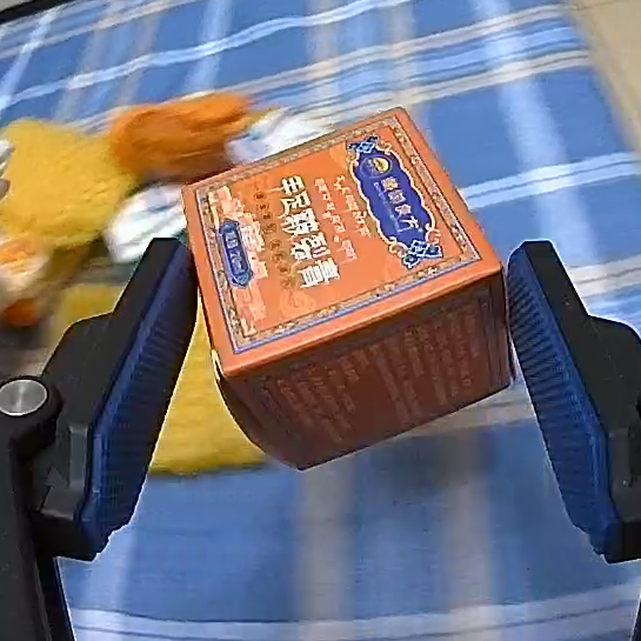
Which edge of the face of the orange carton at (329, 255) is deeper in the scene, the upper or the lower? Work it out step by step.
Normal (right, down, forward): [-0.22, -0.43, -0.87]
Result: upper
